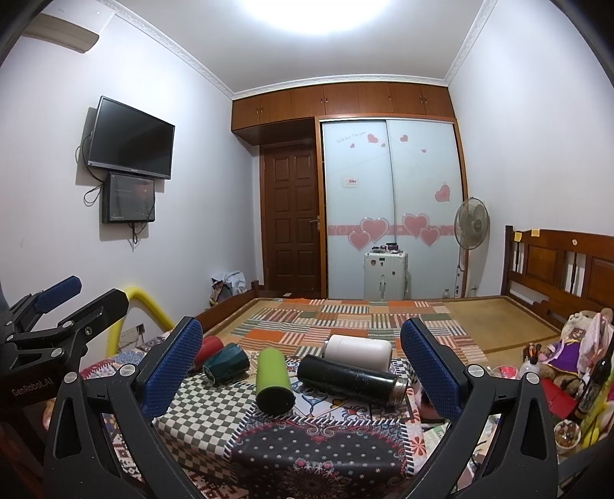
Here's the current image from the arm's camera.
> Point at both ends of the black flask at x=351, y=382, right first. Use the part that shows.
x=406, y=395 and x=298, y=365
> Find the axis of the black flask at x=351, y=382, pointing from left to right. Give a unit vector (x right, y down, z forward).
x=0.82, y=0.02, z=-0.58
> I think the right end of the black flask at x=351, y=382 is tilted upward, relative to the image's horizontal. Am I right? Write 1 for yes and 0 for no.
0
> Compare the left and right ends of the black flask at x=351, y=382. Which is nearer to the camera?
Right
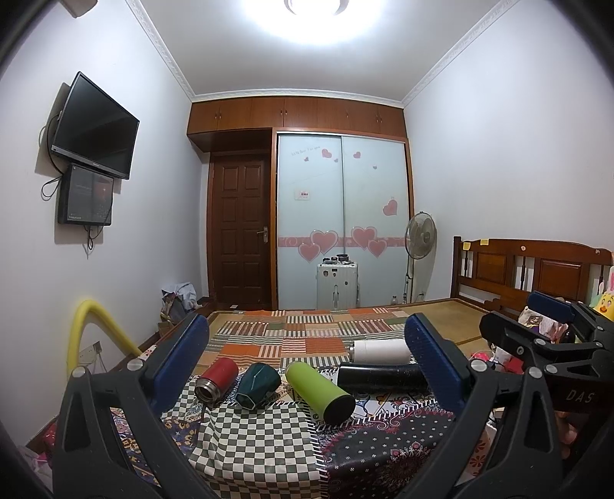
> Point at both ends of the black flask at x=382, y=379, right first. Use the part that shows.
x=428, y=376 and x=336, y=380
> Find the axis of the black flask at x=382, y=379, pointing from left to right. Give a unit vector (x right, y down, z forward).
x=0.96, y=-0.07, z=-0.28
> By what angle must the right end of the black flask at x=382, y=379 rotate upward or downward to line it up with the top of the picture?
Turn it down by 2°
